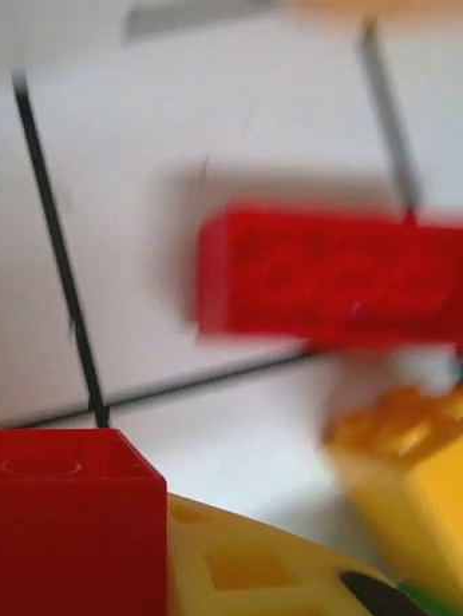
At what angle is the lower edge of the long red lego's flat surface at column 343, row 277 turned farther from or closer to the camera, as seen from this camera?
4° closer to the camera

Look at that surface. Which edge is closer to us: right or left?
the left edge

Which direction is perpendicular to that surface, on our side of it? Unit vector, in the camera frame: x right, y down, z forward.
[0.38, 0.00, -0.92]

